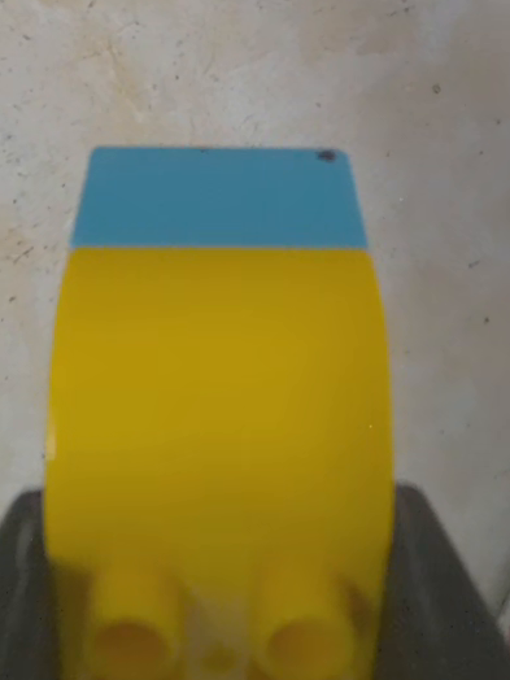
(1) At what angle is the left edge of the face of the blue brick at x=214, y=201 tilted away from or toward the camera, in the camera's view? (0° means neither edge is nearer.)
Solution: 2° toward.
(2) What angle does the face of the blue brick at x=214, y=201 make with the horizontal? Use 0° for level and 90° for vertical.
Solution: 71°.
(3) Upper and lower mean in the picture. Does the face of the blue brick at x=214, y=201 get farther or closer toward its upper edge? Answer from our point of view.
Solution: Farther.
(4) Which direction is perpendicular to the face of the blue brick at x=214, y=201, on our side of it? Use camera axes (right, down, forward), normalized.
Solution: x=0.05, y=-0.71, z=-0.71
